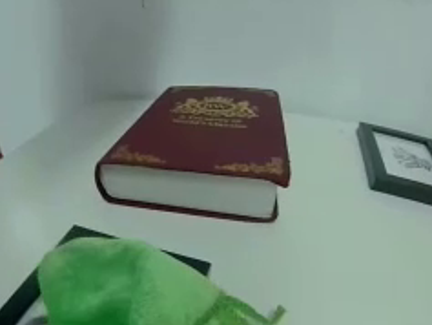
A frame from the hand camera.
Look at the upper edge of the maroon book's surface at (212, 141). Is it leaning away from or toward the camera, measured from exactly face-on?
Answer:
away from the camera
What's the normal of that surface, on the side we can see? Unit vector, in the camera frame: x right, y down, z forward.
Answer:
(0.02, -0.86, -0.51)
